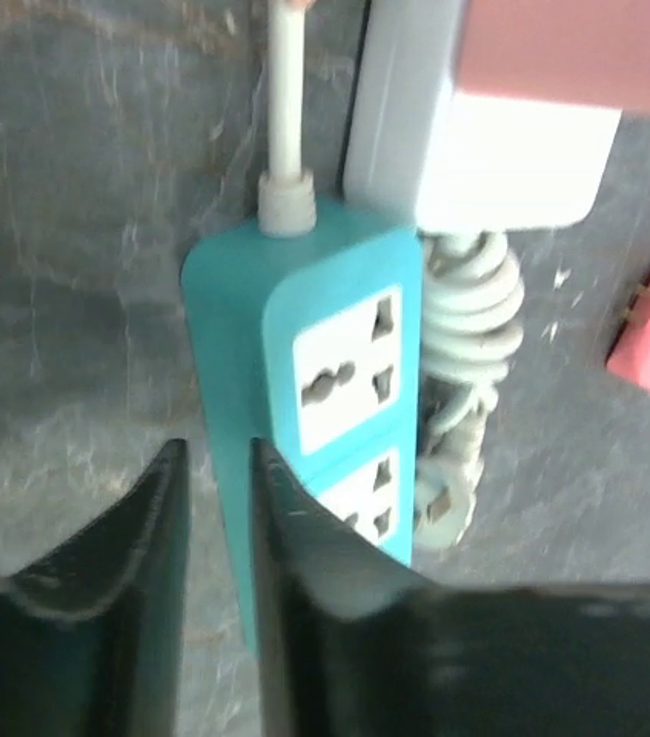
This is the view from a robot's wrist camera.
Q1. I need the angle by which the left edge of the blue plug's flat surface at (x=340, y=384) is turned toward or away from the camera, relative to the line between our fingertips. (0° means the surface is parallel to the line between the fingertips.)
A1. 35 degrees toward the camera

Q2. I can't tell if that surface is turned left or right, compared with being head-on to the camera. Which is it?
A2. right

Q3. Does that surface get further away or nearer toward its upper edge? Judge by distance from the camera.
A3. nearer

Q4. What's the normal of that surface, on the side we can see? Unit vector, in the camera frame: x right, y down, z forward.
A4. (0.67, 0.38, -0.63)

